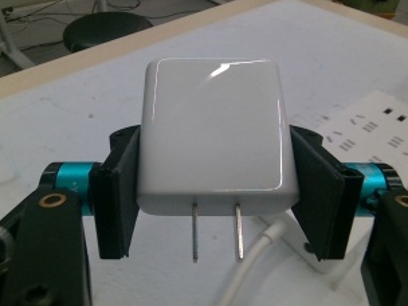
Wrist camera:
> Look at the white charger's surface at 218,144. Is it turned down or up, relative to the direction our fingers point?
up
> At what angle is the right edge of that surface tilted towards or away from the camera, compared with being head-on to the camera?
6 degrees away
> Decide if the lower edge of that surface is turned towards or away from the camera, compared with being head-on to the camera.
towards
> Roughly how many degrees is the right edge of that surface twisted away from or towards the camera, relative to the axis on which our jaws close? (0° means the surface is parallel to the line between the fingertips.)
0 degrees
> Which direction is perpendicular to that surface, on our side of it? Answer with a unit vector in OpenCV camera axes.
(0.05, -0.41, -0.91)
